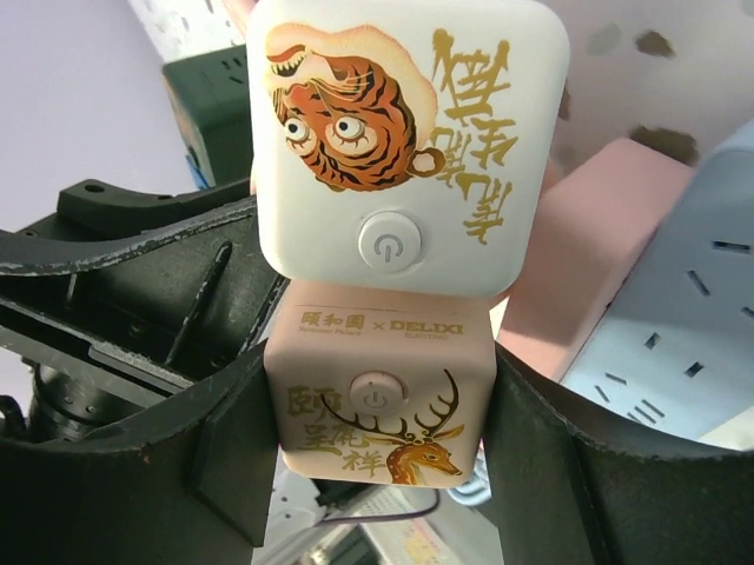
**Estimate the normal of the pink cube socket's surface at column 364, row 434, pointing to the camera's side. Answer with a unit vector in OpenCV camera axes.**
(-0.10, 0.44, -0.89)

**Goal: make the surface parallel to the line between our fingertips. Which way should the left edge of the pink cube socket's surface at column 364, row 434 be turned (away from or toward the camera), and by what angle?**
Turn it toward the camera by 5°

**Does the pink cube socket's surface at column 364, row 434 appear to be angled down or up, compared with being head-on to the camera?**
Down

